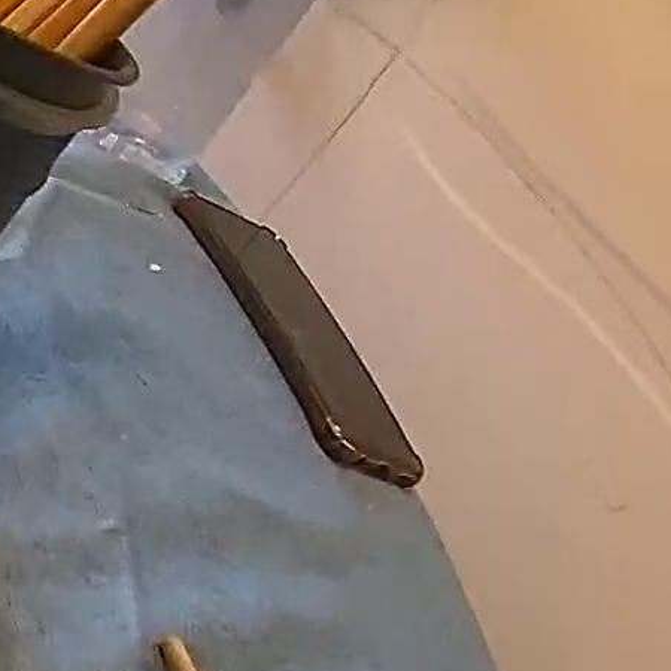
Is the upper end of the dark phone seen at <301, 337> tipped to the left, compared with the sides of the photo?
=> Yes
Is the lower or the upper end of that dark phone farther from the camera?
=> Upper
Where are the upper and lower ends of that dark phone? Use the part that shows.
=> <190, 189> and <396, 496>
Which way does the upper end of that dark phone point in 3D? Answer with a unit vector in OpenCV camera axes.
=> x=-0.51, y=-0.74, z=0.43
